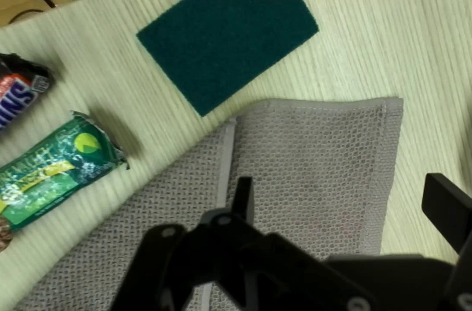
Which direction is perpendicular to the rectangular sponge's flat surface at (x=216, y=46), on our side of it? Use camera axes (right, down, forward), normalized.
(0.03, 0.24, -0.97)
